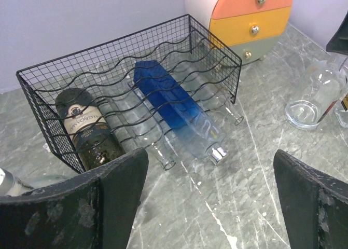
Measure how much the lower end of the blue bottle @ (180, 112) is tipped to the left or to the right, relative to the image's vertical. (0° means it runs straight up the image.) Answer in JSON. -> {"direction": "right", "degrees": 40}
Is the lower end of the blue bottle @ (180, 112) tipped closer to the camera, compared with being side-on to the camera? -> yes
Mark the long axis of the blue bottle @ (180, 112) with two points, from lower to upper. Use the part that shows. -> (220, 160) and (138, 61)
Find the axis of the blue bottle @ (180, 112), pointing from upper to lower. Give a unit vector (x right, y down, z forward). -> (0.53, 0.68, -0.51)
